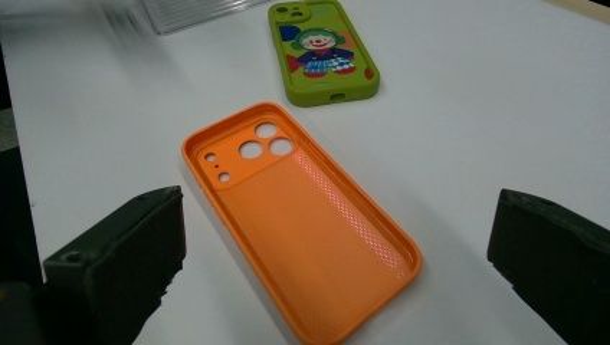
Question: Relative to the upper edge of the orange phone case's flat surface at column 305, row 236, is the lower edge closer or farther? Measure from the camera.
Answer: Closer.

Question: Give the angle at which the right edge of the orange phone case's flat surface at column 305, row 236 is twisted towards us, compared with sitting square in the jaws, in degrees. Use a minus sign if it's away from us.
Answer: 1

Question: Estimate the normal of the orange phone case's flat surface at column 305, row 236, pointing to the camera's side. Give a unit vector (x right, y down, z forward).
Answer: x=-0.01, y=-0.61, z=-0.79

